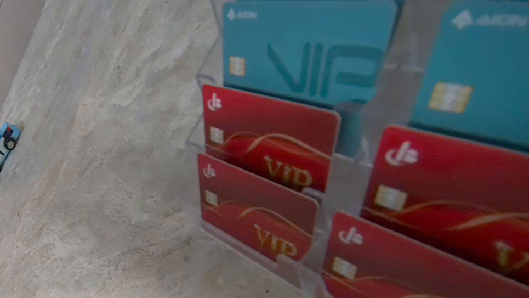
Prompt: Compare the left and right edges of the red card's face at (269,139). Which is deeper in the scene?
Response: Left

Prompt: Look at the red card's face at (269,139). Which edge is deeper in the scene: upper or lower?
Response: Lower

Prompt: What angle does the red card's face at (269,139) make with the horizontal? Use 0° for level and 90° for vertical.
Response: 60 degrees

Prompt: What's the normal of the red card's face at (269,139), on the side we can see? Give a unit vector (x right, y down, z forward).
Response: x=-0.69, y=0.39, z=-0.61

